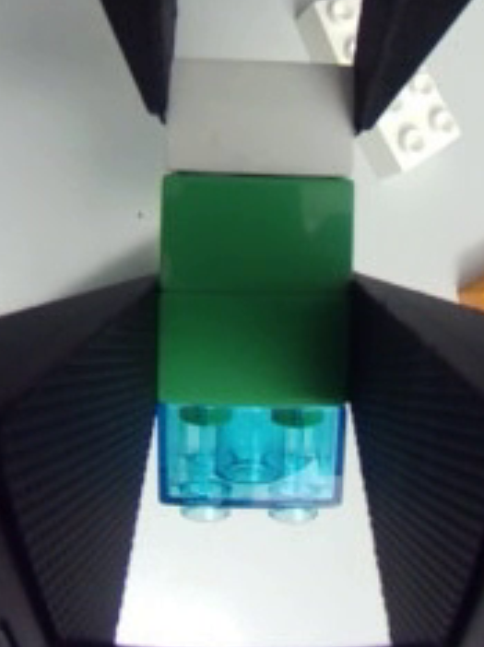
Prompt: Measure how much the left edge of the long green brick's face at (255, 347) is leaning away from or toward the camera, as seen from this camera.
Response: toward the camera by 1 degree

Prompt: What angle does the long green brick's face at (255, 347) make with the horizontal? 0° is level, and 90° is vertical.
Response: 16 degrees

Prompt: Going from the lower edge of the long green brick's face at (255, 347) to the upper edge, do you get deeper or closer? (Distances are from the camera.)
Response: closer

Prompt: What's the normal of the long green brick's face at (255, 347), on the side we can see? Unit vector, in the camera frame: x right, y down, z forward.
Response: [0.00, 0.12, -0.99]

